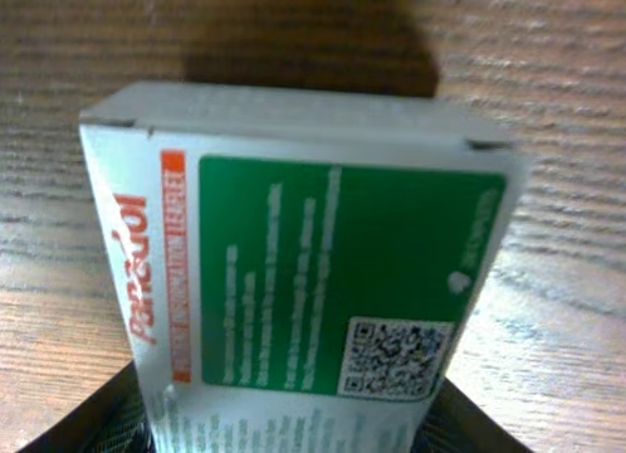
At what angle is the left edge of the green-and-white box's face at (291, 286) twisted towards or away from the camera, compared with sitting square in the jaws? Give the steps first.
Normal (right, down, forward): [0.04, 0.46, -0.89]
Line between the fingertips: [0.99, 0.01, 0.13]
Result: 4 degrees away.
